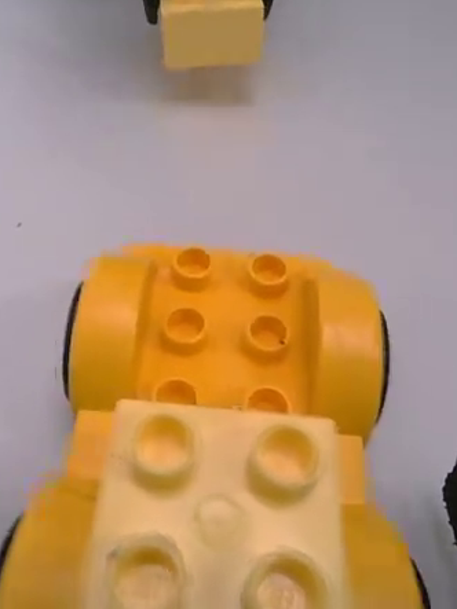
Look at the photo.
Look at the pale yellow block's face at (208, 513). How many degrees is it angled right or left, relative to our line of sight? Right by 4°
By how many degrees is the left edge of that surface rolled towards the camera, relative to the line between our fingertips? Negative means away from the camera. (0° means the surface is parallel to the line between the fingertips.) 4
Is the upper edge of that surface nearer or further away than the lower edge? Further away
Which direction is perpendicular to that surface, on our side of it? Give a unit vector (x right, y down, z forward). x=0.10, y=-0.59, z=-0.80
